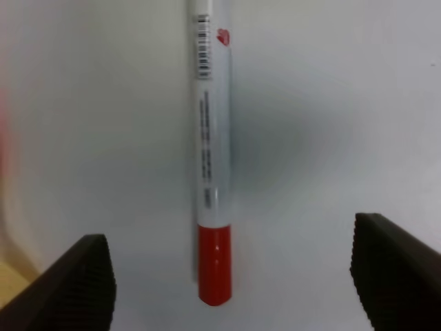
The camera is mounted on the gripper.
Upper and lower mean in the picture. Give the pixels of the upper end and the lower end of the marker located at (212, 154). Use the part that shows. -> (210, 0) and (215, 305)
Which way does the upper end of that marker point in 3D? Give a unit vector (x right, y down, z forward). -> x=-0.01, y=-0.97, z=-0.24
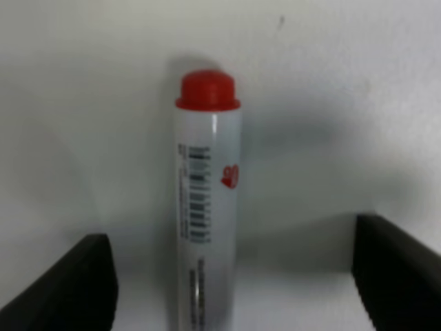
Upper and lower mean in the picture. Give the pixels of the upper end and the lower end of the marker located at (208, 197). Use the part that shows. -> (212, 70) and (203, 330)
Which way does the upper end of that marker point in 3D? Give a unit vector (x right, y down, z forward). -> x=0.04, y=-0.94, z=-0.34
